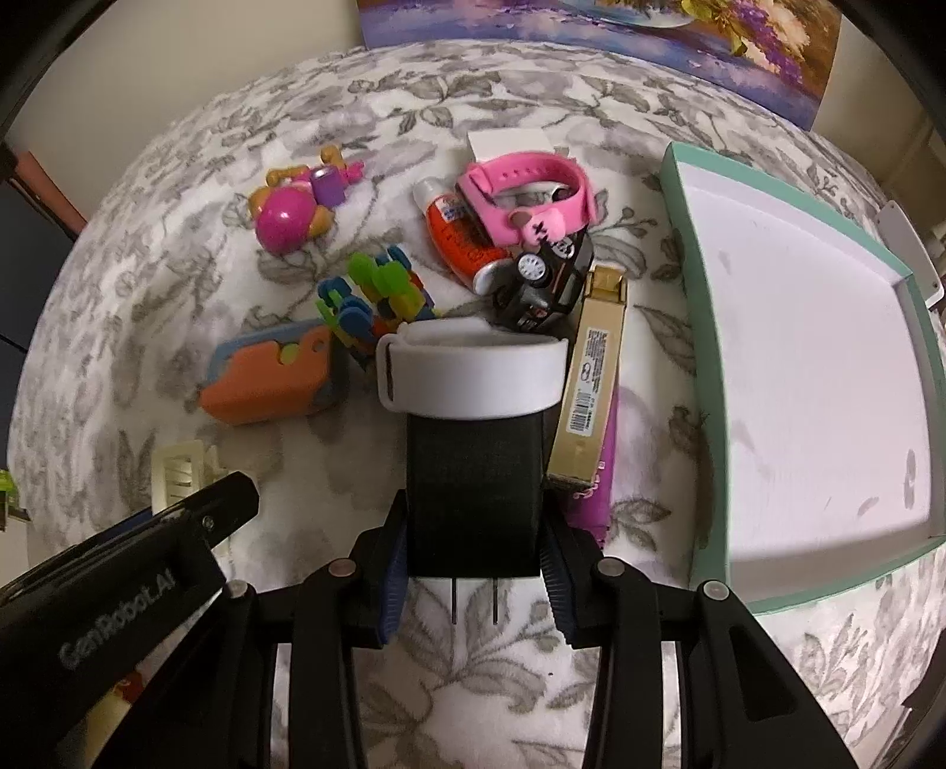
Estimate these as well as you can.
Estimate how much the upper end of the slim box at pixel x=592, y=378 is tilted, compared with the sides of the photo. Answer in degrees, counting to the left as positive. -11
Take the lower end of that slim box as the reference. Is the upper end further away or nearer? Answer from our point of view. further away
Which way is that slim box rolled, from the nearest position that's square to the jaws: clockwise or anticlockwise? clockwise
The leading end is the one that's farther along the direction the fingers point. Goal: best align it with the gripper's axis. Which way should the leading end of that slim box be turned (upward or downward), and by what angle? turn it 59 degrees downward
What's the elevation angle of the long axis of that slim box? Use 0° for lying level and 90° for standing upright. 2 degrees
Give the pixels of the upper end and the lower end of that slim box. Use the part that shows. x=610, y=267 and x=567, y=488
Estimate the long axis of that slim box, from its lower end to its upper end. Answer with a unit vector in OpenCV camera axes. x=0.29, y=-0.90, z=0.32
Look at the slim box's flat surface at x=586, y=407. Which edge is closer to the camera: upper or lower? the lower edge
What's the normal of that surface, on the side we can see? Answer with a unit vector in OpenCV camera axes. x=-0.15, y=-0.36, z=-0.92
